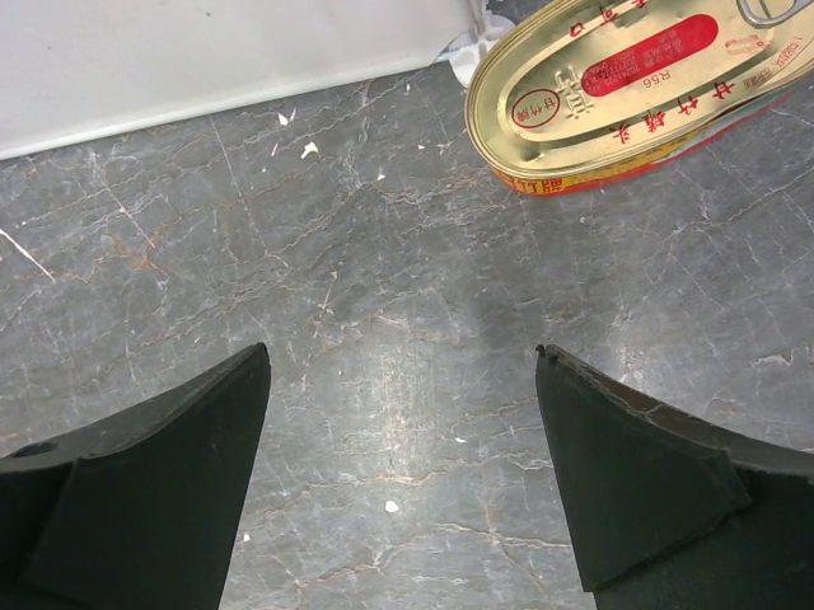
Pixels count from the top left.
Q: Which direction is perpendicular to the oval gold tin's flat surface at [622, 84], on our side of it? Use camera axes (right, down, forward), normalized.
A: x=-0.30, y=-0.02, z=-0.96
